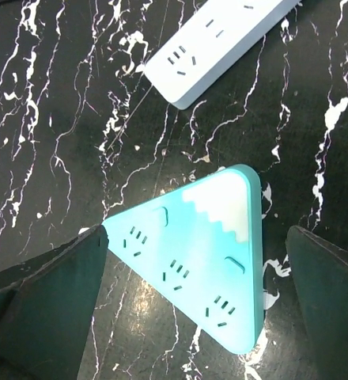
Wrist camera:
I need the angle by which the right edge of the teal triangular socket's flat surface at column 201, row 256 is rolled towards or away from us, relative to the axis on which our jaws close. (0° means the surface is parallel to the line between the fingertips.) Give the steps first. Normal (right, down, forward): [-0.45, 0.12, -0.89]
Line between the fingertips: [1.00, -0.01, -0.09]
Result: 22 degrees towards
